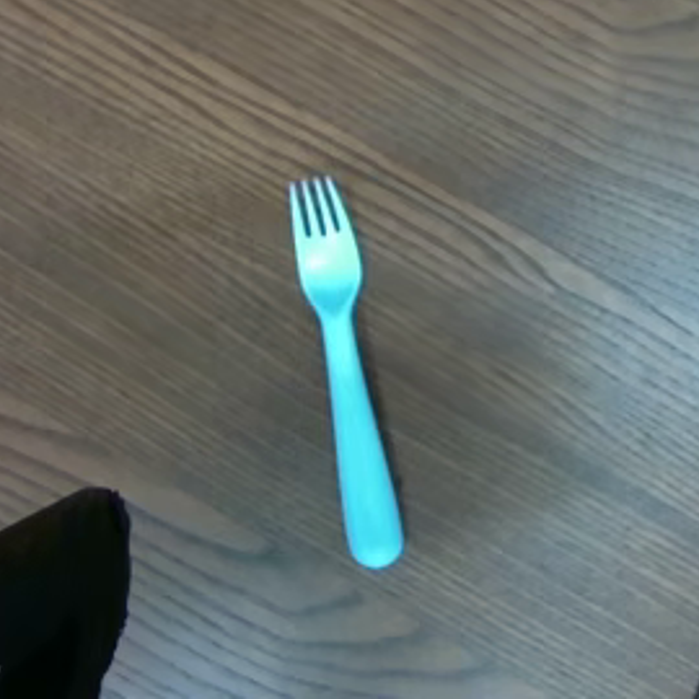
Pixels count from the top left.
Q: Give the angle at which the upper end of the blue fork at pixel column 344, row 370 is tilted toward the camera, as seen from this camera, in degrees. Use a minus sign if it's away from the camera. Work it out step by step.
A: Ends: upper column 311, row 180; lower column 379, row 568
Axis, lower to upper (right, down, forward): (-0.18, -0.98, -0.01)
Result: 2
